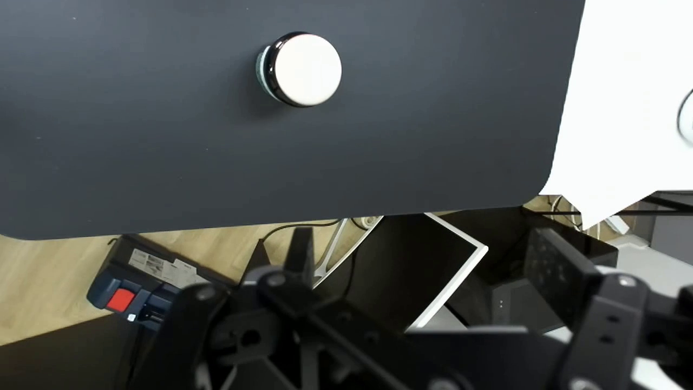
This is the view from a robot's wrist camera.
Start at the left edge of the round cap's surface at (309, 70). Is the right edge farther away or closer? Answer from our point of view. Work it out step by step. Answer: Normal (right, down, forward): x=0.31, y=0.26, z=-0.92
Result: Farther away
